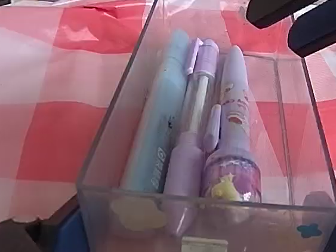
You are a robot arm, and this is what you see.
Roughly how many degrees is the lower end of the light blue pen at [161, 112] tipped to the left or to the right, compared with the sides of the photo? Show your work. Ends: lower [139, 193]; upper [183, 31]
Result: Left by 15°
